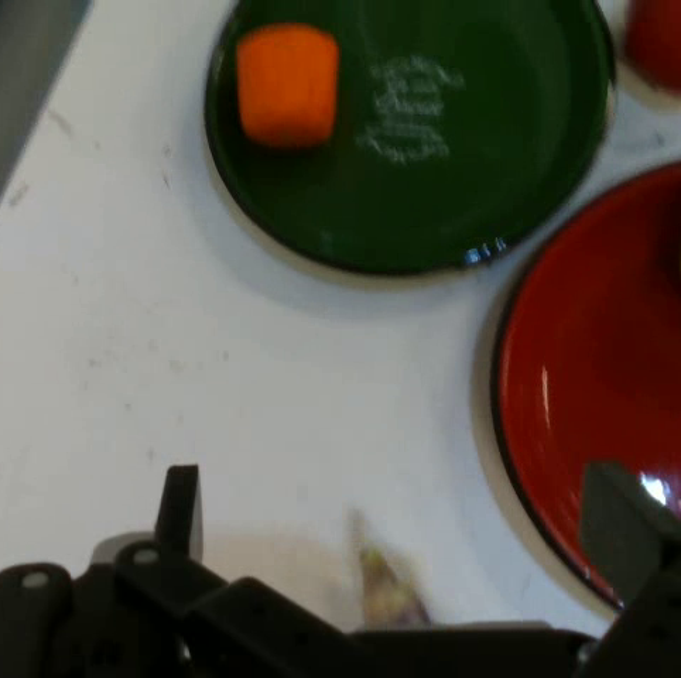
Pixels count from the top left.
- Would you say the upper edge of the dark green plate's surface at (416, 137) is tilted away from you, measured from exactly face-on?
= Yes.
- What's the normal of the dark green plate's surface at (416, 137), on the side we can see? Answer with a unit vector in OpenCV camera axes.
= x=-0.08, y=-0.23, z=-0.97
